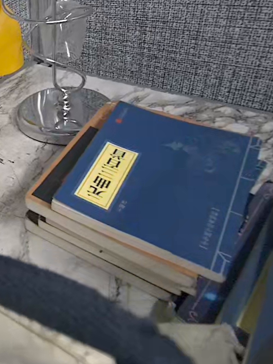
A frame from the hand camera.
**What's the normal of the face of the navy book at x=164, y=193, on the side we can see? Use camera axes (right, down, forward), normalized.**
(0.25, -0.70, -0.67)

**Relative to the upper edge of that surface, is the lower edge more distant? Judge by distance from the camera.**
No

